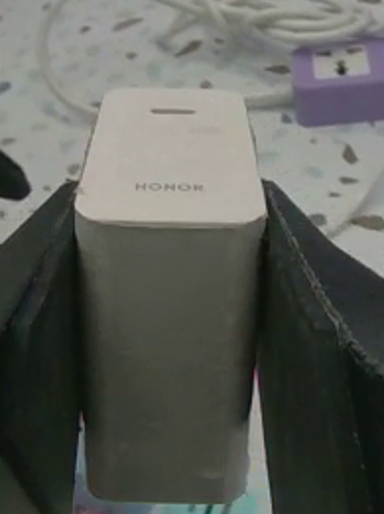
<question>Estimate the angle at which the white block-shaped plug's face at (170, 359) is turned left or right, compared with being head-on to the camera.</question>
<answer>0 degrees.</answer>
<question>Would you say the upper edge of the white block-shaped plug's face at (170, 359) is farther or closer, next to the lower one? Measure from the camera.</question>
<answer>Closer.</answer>
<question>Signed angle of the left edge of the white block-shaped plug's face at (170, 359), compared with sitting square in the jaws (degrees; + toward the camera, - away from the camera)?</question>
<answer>0</answer>
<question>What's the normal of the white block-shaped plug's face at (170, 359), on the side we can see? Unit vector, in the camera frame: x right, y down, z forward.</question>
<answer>x=0.02, y=0.56, z=-0.83</answer>
